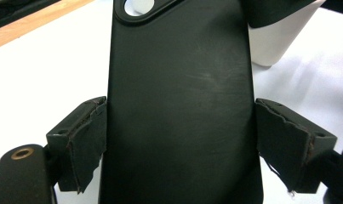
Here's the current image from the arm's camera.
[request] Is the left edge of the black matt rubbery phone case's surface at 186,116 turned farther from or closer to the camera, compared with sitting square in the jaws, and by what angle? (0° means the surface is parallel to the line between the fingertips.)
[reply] closer to the camera by 1°
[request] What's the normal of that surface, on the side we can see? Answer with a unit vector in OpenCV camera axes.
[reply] x=0.07, y=-0.17, z=-0.98
